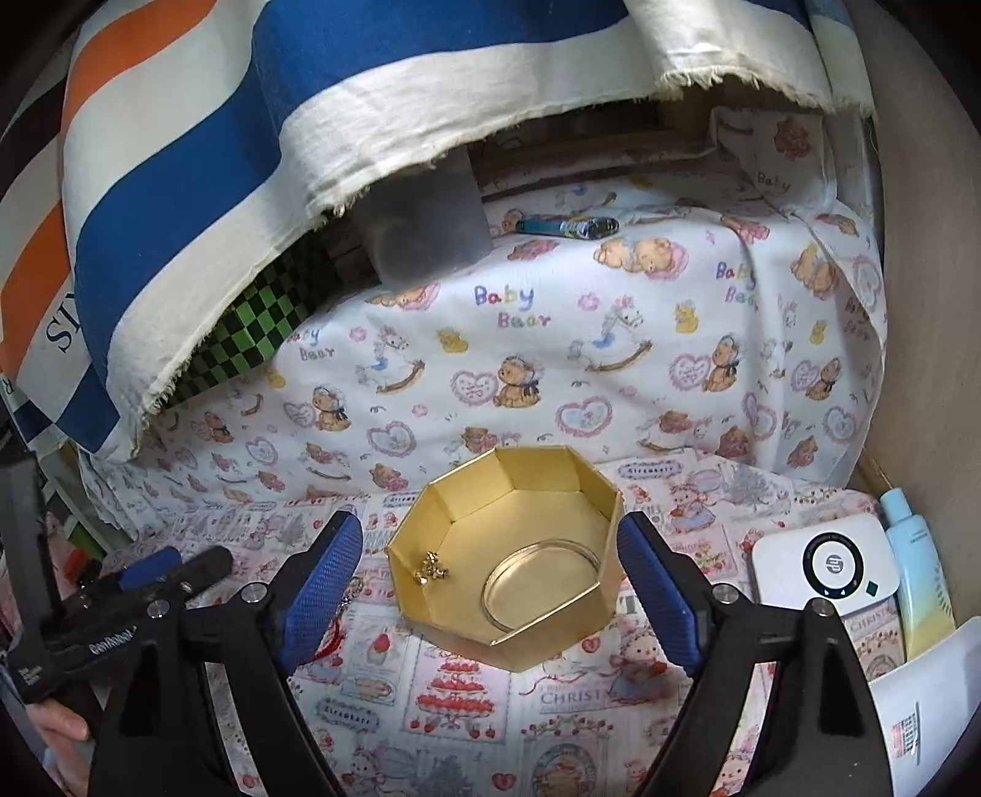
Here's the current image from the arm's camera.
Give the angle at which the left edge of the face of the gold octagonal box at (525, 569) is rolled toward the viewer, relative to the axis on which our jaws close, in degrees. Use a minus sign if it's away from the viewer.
-20
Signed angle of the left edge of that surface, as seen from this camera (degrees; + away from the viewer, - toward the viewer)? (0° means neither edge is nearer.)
19
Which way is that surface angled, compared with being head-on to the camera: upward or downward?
upward
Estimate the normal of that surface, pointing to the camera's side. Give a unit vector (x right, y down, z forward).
x=-0.34, y=-0.81, z=-0.47
